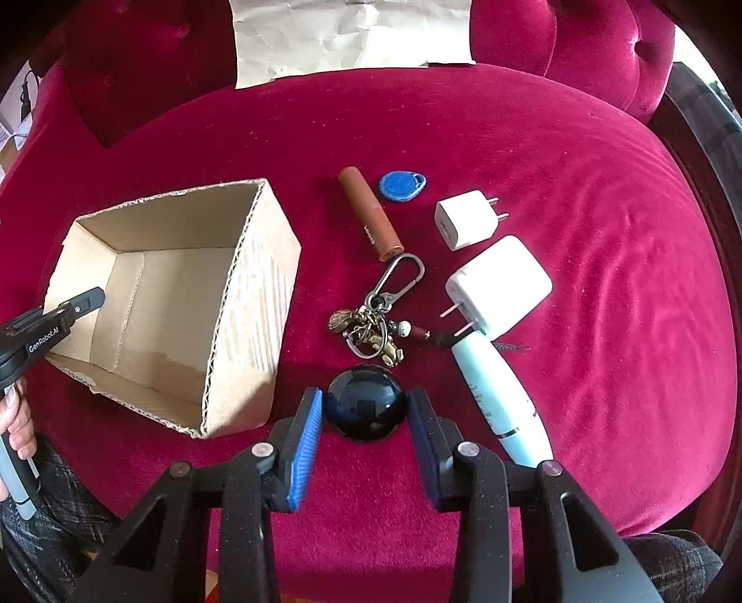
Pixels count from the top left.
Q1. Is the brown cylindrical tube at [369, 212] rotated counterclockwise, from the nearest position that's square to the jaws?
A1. Yes

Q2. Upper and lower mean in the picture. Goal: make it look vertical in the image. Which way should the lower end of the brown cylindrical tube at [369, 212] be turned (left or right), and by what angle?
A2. Turn it left by 29 degrees

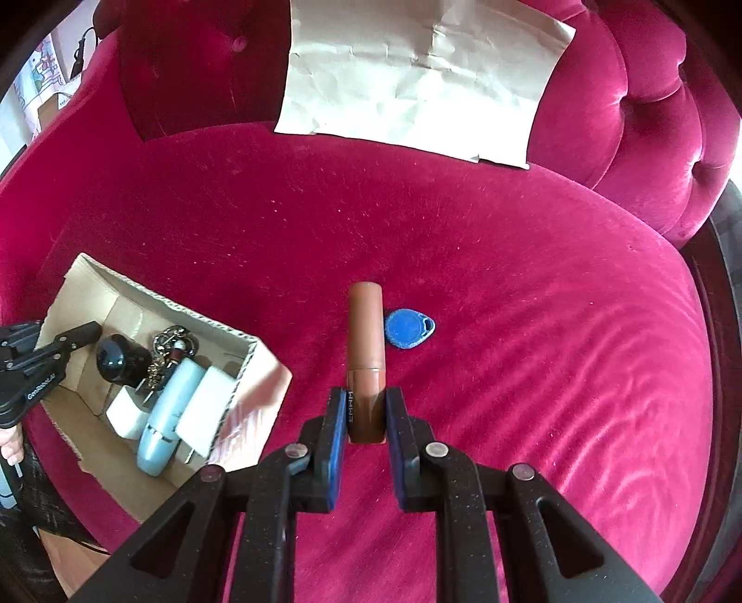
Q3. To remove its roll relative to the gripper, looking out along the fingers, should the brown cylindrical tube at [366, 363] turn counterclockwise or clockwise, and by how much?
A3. Turn it clockwise by 2 degrees

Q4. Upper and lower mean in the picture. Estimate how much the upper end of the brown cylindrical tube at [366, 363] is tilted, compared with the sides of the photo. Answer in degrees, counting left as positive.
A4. 1

